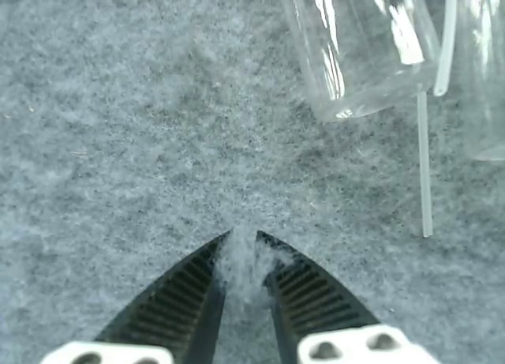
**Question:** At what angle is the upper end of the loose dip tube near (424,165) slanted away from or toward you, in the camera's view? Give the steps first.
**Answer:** Ends: upper (421,92); lower (427,237)
Axis, lower to upper (right, down, forward): [-0.01, -1.00, 0.10]
Result: 7° away

